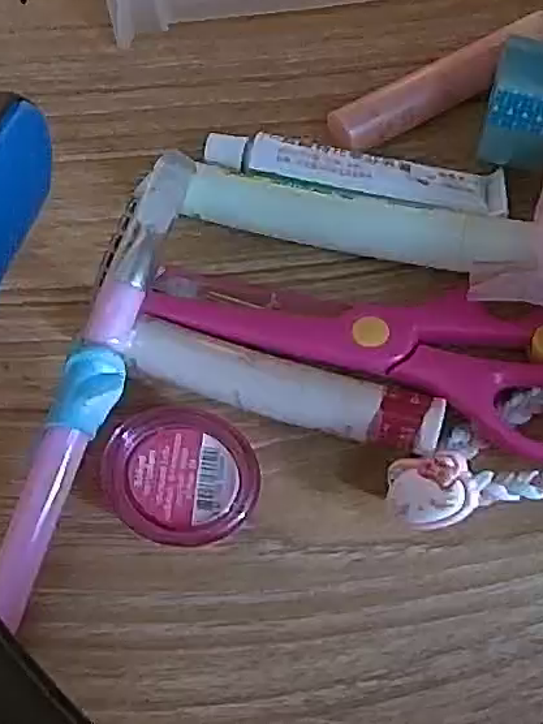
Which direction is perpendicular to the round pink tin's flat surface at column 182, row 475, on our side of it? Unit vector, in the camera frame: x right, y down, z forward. x=-0.03, y=-0.31, z=-0.95
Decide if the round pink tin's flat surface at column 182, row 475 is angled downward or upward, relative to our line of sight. Upward.
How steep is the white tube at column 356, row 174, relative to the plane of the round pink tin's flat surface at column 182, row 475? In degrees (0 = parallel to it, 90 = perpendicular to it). 1 degree.
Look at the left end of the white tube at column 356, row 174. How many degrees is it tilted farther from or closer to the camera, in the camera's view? 2 degrees farther from the camera.
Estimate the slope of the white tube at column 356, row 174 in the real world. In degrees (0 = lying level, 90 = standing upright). 2 degrees.
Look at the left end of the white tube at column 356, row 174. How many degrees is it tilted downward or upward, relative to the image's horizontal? 11 degrees upward.
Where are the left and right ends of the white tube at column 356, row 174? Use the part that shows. column 205, row 141 and column 509, row 200
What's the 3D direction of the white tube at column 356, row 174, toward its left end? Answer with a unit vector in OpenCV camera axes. x=-0.97, y=-0.22, z=0.08
